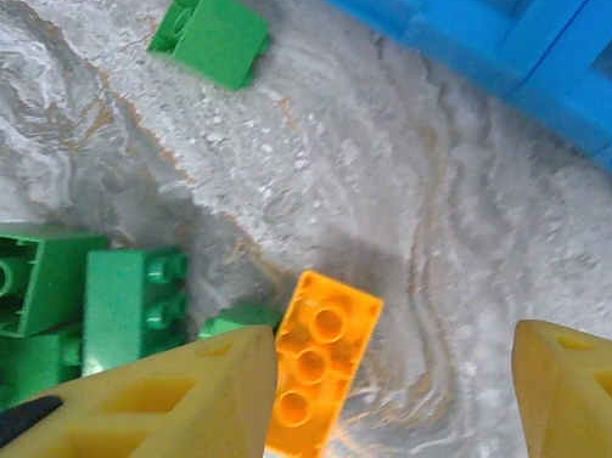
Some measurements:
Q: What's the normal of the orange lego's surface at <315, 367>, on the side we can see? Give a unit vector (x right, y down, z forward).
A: x=-0.16, y=-0.03, z=-0.99
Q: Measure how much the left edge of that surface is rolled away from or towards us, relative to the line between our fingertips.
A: Towards by 1°.
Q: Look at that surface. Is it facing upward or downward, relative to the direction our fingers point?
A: Up.
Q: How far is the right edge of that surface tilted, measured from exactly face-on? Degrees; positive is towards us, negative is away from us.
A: 8
